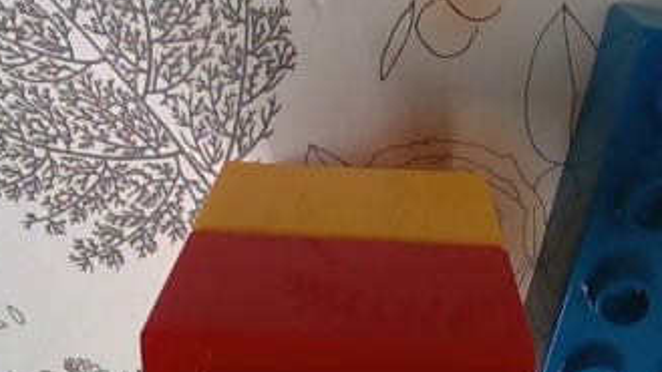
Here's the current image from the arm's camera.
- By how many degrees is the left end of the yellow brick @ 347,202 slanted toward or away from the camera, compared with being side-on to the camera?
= Toward the camera by 2°.
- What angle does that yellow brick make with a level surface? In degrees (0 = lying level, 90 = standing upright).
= 4°.
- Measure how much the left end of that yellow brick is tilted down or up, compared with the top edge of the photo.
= Up by 2°.
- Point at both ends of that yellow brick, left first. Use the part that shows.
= 194,198 and 503,207
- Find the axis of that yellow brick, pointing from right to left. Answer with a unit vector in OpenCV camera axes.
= (-1.00, -0.03, -0.01)
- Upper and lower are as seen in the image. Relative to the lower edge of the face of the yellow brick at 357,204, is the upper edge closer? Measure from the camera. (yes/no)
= No.
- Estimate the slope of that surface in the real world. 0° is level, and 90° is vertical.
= 90°.
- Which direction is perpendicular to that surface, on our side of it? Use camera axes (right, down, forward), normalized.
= (0.03, -0.92, -0.38)
